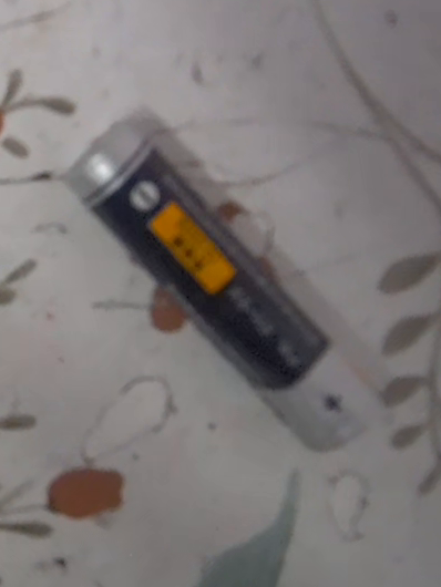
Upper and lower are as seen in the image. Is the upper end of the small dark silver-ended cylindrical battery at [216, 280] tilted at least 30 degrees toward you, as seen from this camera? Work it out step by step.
Ends: upper [96, 140]; lower [351, 438]
Axis, lower to upper (right, down, forward): x=-0.60, y=-0.71, z=-0.37
Result: No

